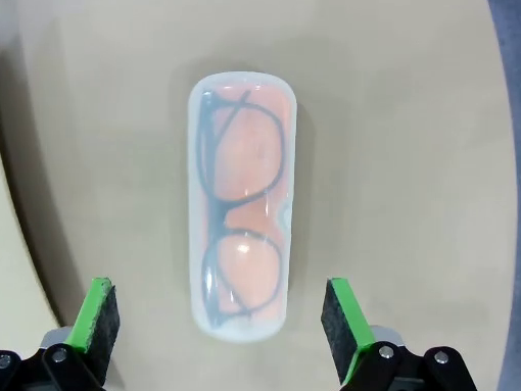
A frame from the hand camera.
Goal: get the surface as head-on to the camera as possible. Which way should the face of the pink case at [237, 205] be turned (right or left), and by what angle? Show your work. Normal (right, down, forward): (-0.06, 0.23, -0.97)
Result: turn it 7° right
